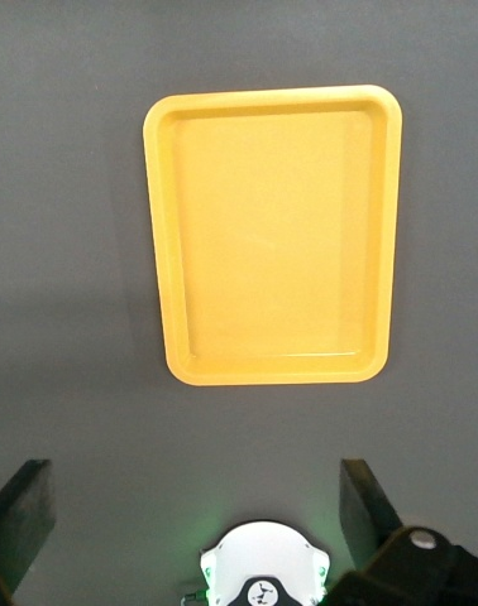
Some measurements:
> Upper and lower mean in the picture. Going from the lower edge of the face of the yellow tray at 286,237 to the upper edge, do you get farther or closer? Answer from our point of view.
closer
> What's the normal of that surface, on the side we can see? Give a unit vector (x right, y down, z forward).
[-0.02, 0.34, -0.94]
